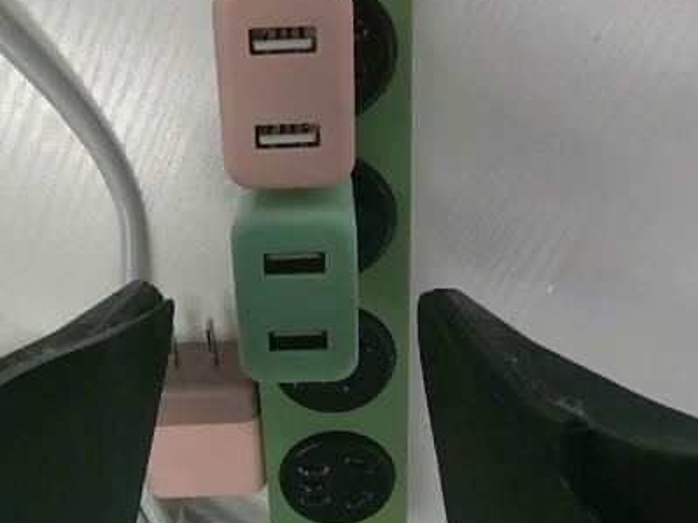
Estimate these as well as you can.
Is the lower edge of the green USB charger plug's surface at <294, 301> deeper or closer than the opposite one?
Deeper.
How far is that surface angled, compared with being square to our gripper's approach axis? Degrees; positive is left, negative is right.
-1
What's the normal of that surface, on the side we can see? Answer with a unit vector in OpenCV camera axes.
x=0.08, y=0.38, z=-0.92
